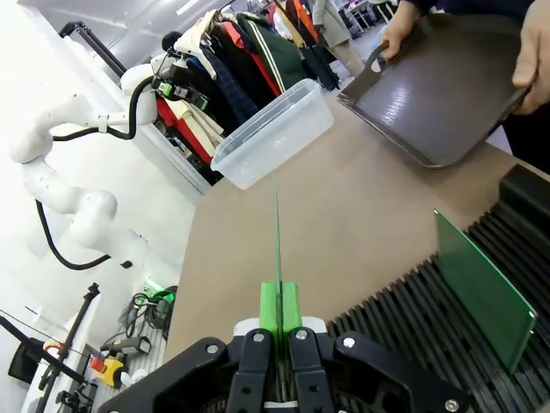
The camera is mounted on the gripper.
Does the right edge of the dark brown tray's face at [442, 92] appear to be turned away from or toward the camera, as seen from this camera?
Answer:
Toward
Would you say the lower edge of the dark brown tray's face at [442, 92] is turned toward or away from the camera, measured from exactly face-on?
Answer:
Toward
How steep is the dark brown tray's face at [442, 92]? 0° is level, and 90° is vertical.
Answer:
16 deg
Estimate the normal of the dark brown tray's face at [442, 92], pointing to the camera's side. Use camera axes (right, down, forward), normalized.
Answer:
(-0.78, -0.48, -0.39)
